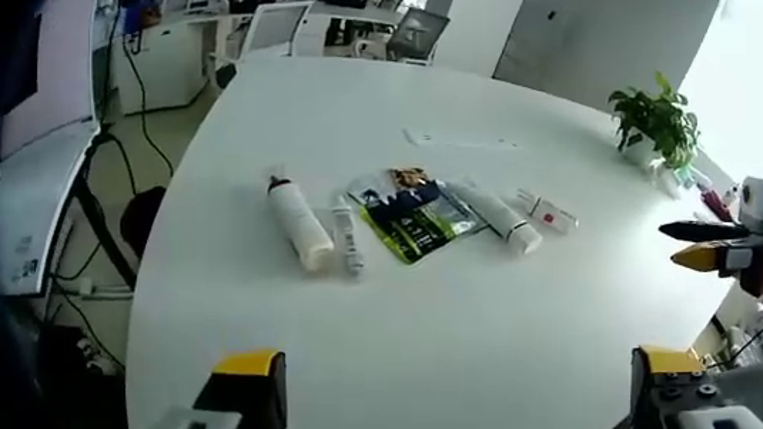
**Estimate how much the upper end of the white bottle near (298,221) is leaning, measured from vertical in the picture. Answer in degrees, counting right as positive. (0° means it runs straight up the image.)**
-31

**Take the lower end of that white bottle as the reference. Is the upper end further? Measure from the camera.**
yes

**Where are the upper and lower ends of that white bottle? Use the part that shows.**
(273,175) and (325,264)

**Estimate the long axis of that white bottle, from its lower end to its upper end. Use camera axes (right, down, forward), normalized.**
x=-0.57, y=-0.63, z=0.52

